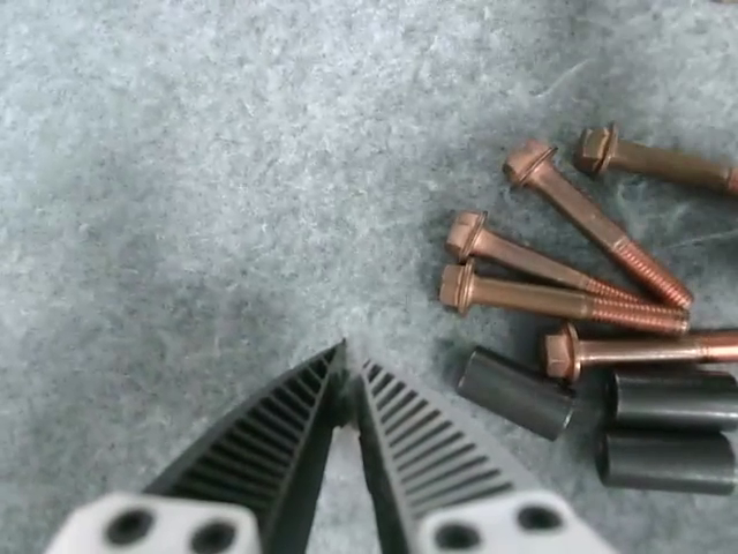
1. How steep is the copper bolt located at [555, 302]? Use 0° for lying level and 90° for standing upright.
3 deg.
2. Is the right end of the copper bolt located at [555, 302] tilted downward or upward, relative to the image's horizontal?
Down.
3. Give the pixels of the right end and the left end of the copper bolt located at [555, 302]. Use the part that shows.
[688, 324] and [441, 283]
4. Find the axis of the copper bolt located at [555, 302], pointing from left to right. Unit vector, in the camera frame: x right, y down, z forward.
(0.95, 0.16, -0.28)
